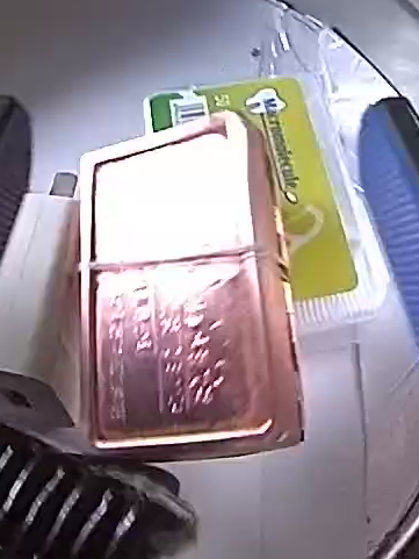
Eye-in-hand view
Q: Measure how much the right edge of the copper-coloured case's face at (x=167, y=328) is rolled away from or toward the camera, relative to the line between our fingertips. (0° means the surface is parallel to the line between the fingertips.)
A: toward the camera by 17 degrees
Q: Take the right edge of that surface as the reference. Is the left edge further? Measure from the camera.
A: yes
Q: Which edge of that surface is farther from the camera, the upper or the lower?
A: the upper edge
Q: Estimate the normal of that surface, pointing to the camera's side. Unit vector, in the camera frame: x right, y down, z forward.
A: x=-0.27, y=-0.36, z=-0.89
